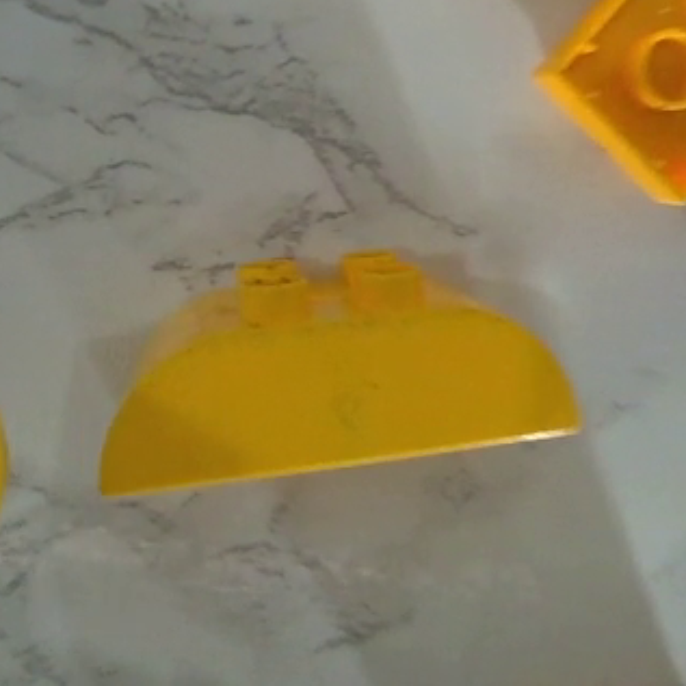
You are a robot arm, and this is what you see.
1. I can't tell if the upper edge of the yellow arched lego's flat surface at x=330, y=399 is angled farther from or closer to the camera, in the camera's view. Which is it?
closer
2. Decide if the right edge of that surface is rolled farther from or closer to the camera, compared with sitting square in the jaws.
farther
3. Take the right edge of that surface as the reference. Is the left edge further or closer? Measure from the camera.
closer
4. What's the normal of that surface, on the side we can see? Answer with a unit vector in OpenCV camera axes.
[0.16, 0.22, -0.96]
